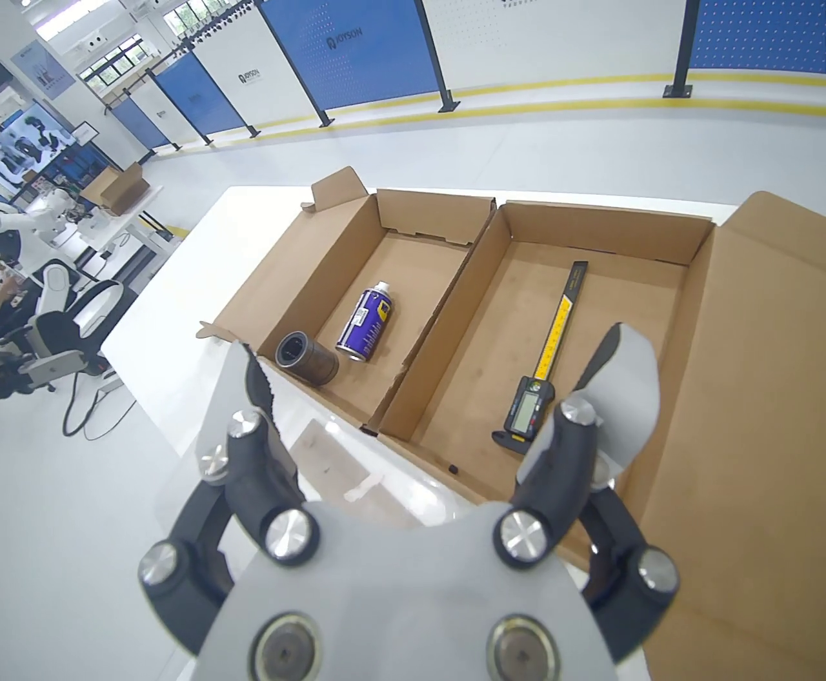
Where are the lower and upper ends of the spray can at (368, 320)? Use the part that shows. (350, 358) and (385, 282)
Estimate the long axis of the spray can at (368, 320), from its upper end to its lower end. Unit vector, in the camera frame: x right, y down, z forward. x=-0.36, y=0.89, z=-0.29
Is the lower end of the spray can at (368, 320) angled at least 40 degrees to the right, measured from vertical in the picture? Nope
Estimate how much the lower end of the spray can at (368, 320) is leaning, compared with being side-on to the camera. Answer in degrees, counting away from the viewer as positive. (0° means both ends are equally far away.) -17
